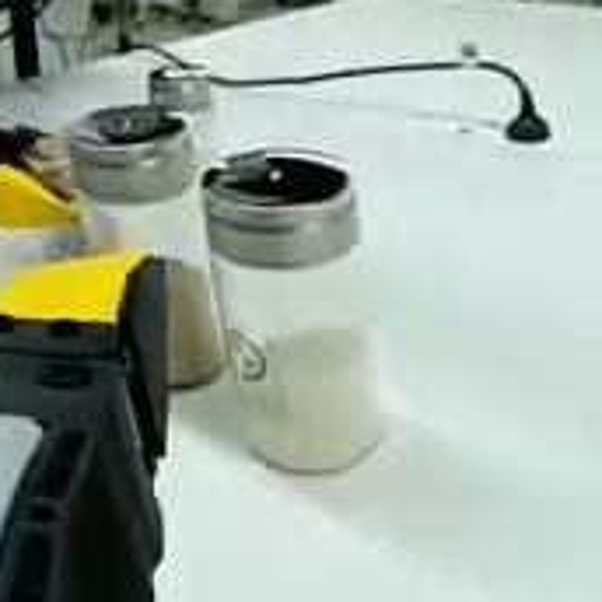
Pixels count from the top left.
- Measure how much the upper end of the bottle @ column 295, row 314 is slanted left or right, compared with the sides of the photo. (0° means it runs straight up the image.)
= 10 degrees left
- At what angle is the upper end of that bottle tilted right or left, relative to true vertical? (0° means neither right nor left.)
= 1 degree left
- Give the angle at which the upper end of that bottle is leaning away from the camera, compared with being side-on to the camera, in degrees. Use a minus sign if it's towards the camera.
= -35
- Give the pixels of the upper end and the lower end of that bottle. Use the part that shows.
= column 271, row 153 and column 327, row 472
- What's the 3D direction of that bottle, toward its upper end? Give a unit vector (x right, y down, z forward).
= x=-0.11, y=-0.84, z=-0.54
